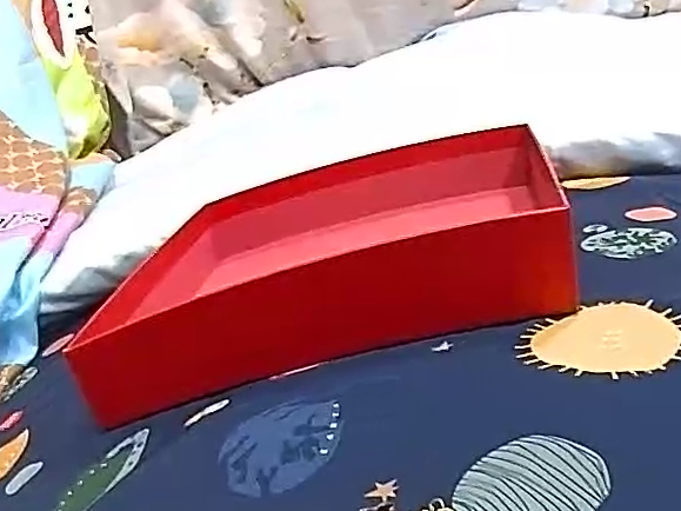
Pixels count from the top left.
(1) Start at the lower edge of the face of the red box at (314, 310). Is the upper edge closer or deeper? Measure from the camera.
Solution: Closer
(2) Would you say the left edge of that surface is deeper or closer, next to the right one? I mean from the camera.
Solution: Deeper
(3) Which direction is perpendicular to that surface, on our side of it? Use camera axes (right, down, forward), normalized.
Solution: [-0.12, 0.34, -0.93]
